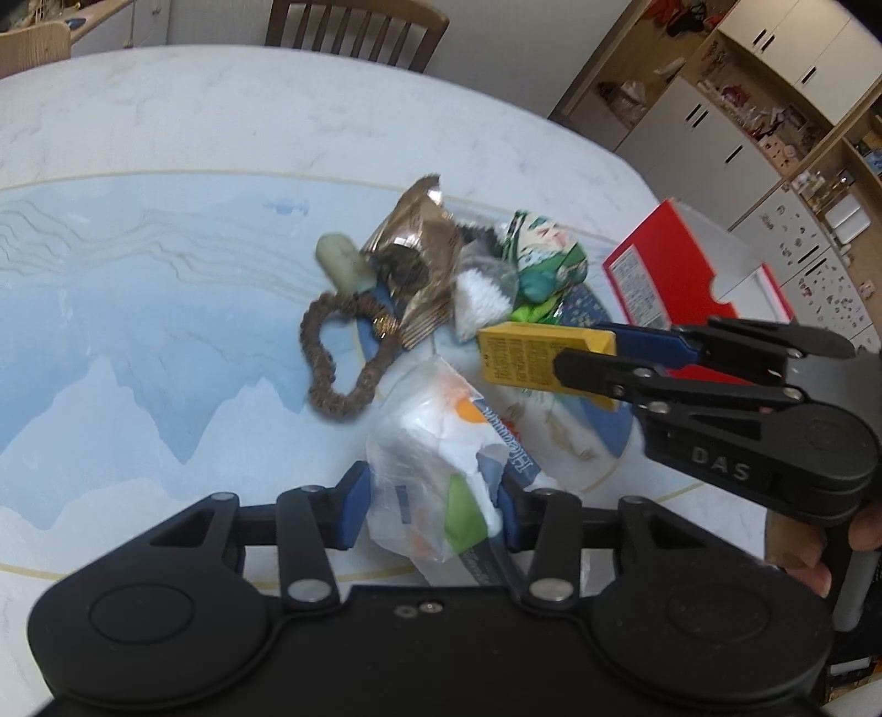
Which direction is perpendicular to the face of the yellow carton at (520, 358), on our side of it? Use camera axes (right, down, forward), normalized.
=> x=-0.69, y=0.37, z=-0.62
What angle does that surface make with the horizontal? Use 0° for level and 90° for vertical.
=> 87°
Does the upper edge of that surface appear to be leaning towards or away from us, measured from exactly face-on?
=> towards
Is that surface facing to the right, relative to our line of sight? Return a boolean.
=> false
